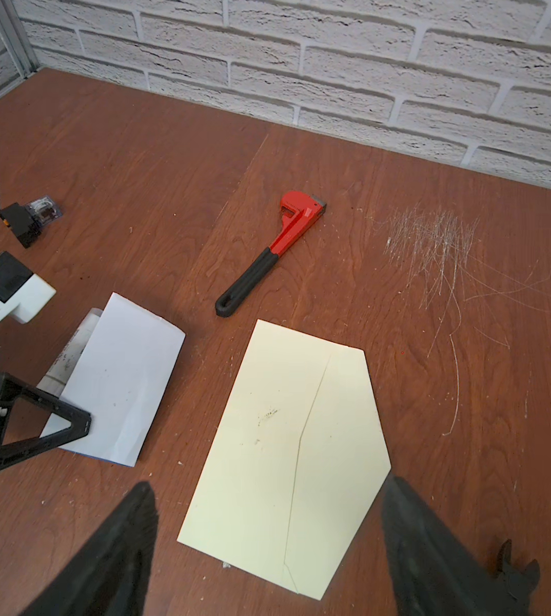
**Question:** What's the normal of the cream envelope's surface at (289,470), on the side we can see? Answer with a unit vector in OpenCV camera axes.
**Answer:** [0.03, -0.54, -0.84]

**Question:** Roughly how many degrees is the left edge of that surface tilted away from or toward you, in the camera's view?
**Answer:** Toward me by 4 deg

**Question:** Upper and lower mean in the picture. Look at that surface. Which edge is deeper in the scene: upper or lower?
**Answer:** The upper edge

